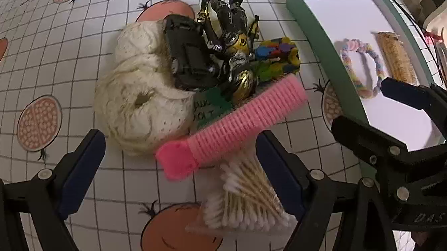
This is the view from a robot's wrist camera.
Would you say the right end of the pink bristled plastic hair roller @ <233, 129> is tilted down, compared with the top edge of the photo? No.
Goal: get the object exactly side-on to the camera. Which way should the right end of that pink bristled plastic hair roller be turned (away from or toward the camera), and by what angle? Turn it 6 deg away from the camera.
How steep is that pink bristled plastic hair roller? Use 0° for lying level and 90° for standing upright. 19 deg.
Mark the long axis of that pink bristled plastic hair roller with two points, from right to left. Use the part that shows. <301, 84> and <161, 168>
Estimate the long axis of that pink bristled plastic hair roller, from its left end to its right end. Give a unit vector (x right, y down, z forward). (0.85, -0.51, -0.12)
